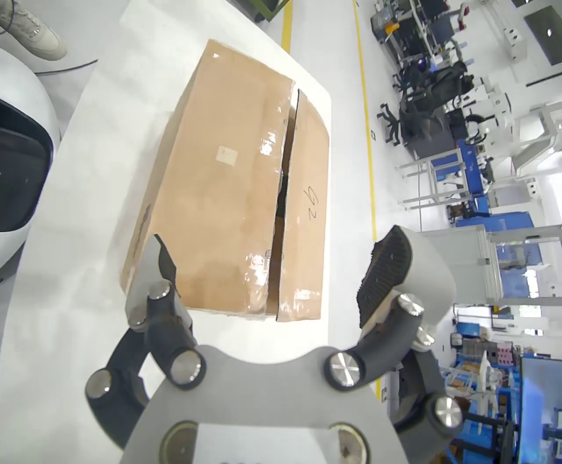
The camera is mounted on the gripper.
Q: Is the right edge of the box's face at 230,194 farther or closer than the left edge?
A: farther
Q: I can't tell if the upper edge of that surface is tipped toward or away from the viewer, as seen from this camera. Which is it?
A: away from the viewer
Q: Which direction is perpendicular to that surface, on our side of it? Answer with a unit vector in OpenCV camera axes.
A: x=0.51, y=-0.13, z=-0.85
